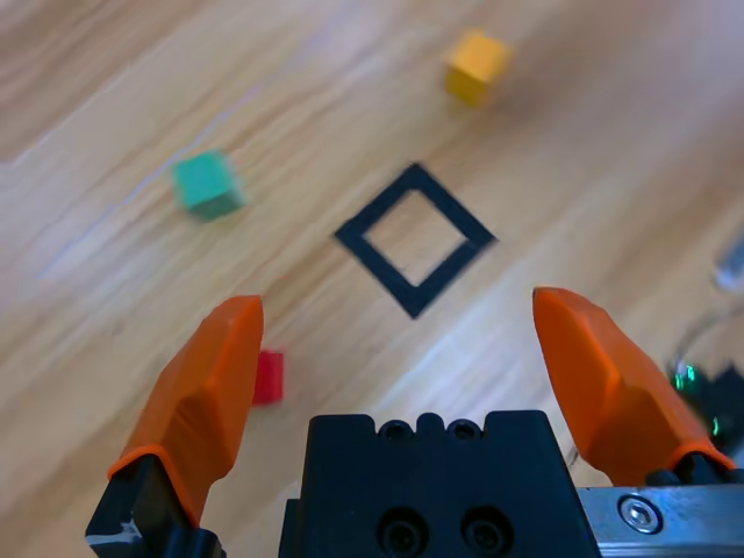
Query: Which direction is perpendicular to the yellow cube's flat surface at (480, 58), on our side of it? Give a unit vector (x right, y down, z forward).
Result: (-0.05, -0.21, -0.98)
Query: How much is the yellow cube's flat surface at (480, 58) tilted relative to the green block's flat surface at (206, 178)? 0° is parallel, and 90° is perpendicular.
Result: 3°
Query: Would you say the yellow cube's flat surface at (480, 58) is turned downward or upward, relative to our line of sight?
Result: upward
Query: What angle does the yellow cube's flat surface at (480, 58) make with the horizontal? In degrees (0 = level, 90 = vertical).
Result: 2°
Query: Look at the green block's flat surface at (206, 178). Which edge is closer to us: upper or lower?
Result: the lower edge
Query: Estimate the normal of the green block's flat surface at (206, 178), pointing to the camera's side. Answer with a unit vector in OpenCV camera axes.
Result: (-0.01, -0.16, -0.99)
